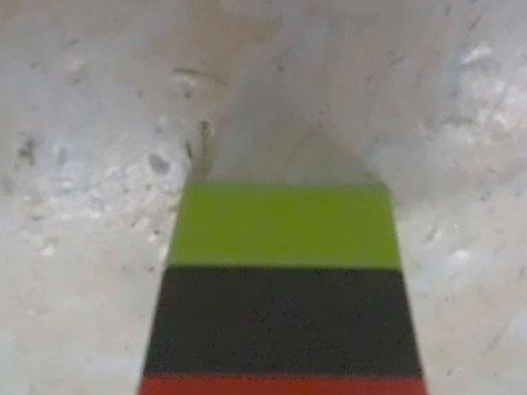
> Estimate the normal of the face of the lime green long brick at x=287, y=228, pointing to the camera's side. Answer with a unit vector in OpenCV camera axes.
(0.01, -0.92, -0.40)
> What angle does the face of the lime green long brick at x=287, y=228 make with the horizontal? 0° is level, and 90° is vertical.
81 degrees.
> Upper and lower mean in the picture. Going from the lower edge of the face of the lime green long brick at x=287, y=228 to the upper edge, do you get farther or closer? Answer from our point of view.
Farther.
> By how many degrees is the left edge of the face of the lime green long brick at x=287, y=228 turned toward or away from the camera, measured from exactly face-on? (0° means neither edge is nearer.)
Toward the camera by 3 degrees.
